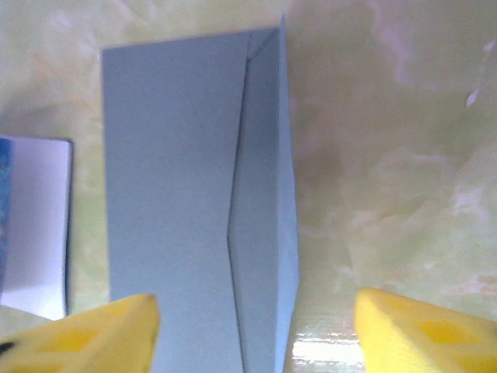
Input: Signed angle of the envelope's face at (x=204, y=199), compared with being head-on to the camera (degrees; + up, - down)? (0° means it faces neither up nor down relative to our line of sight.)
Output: -7
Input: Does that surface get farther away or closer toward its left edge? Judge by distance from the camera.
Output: Farther away
